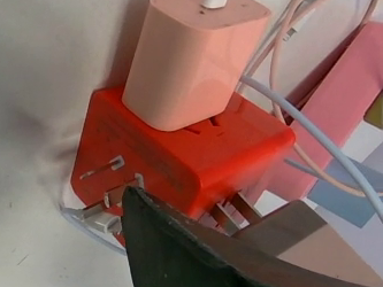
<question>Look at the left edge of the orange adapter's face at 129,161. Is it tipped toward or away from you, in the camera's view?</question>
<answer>Away from me</answer>
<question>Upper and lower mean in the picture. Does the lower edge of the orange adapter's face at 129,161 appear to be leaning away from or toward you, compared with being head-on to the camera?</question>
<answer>Away from me</answer>
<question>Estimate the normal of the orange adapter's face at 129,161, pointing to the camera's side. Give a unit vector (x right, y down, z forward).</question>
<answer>x=-0.60, y=0.24, z=-0.76</answer>
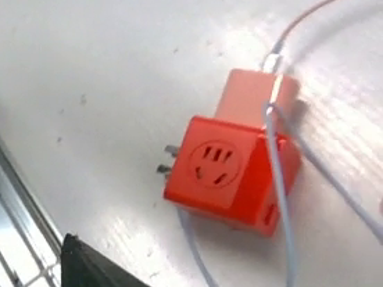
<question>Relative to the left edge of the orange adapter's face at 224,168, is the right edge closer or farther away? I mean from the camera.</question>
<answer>Closer</answer>
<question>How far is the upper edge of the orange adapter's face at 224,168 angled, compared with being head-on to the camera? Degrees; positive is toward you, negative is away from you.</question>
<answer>-12</answer>
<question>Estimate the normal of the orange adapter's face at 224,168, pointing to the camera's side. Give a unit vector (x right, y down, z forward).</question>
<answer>x=-0.26, y=-0.25, z=-0.93</answer>
